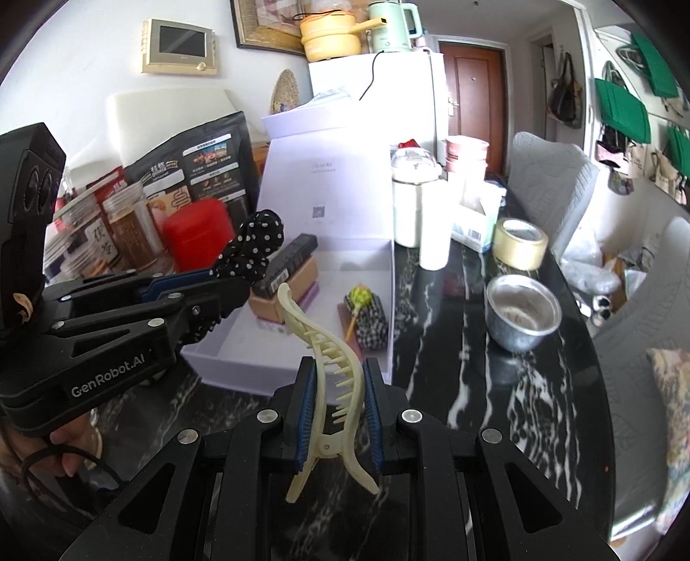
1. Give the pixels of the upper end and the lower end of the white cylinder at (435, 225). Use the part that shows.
(437, 179) and (432, 270)
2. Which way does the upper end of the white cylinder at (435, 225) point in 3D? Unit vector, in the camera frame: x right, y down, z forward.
[-0.12, -0.79, -0.60]
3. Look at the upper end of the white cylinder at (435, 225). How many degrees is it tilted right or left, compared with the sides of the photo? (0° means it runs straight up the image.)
3 degrees right
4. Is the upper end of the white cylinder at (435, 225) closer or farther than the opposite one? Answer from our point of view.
closer
